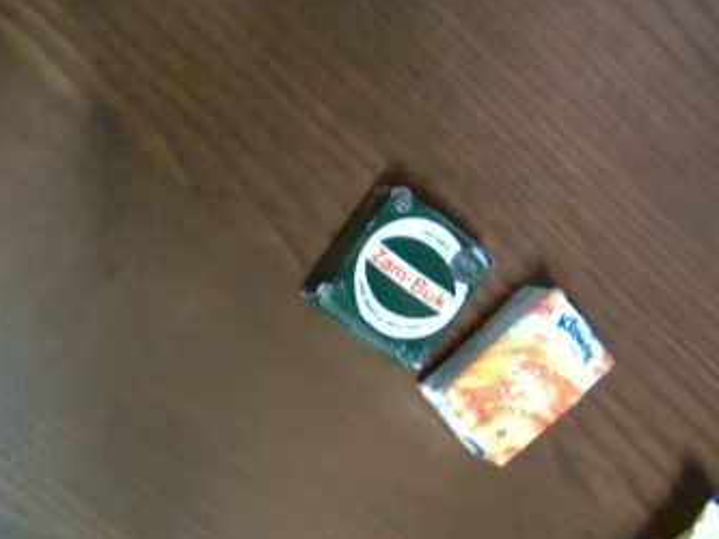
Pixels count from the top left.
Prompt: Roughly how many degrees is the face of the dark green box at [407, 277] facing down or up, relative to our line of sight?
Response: 0 degrees

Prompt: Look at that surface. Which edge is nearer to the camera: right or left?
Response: The left edge

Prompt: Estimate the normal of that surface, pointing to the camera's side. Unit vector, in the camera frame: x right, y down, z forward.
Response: (0.43, -0.01, -0.90)

